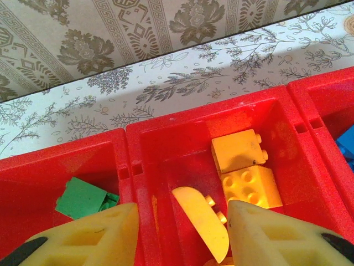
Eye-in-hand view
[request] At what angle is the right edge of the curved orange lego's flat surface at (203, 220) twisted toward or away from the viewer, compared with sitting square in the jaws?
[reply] toward by 3 degrees
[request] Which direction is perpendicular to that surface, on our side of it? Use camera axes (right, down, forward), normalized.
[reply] (-0.08, -0.40, -0.91)
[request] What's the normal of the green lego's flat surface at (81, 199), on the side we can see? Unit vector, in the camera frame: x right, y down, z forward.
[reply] (-0.14, -0.35, -0.93)
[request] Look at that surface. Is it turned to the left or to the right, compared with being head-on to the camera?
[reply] left
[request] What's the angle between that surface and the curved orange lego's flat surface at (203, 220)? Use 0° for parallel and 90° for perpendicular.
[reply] 5 degrees
